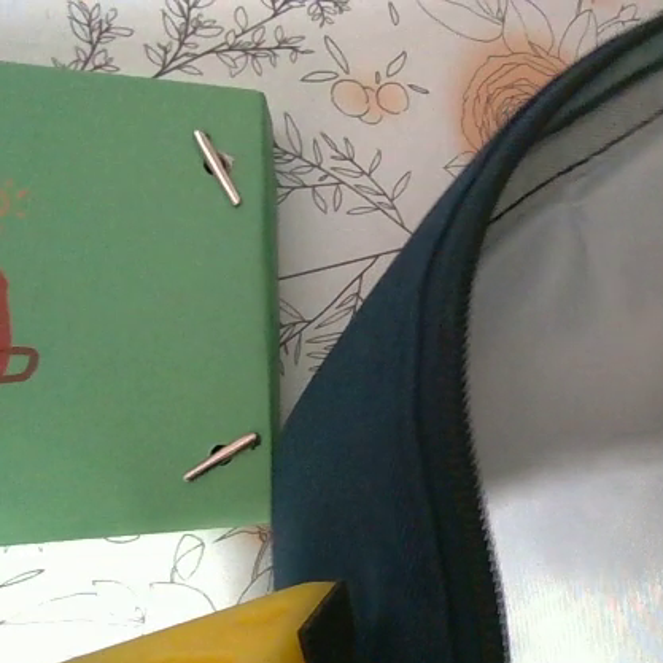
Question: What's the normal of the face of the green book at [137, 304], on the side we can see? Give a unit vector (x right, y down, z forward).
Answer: [0.05, -0.08, -1.00]

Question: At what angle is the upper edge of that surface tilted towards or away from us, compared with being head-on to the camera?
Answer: Away by 7°.

